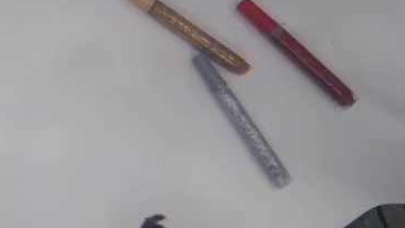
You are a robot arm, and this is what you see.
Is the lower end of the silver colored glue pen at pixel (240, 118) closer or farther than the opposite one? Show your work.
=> Ends: lower (286, 185); upper (197, 54)
Axis, upper to lower (right, down, forward): [0.54, 0.83, 0.13]
Result: farther
